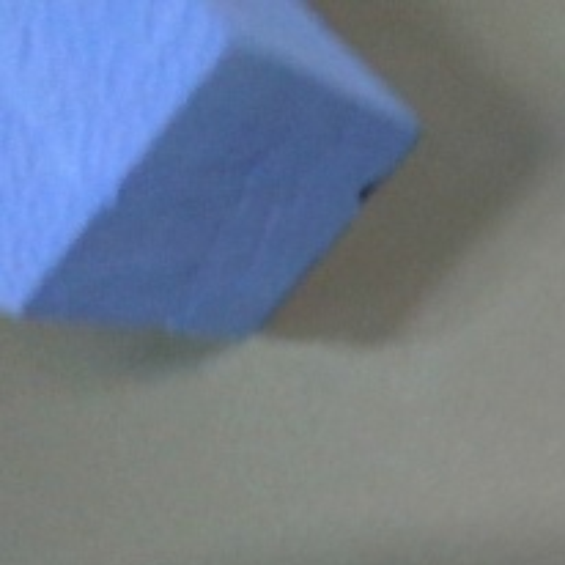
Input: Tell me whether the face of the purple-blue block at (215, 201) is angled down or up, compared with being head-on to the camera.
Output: Down
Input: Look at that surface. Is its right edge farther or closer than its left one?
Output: Farther
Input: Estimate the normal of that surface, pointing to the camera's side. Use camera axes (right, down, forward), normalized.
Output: (0.62, 0.66, -0.43)
